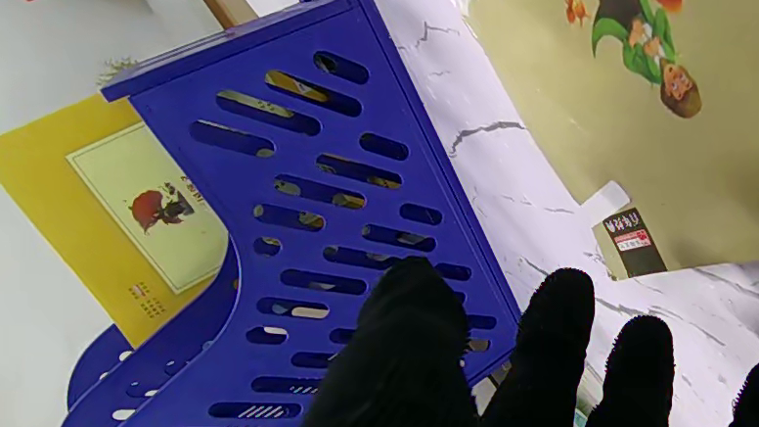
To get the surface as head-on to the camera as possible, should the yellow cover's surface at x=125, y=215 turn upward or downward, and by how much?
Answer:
turn it up by 4°
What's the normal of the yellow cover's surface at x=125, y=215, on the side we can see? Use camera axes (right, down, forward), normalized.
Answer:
x=0.01, y=0.06, z=-1.00
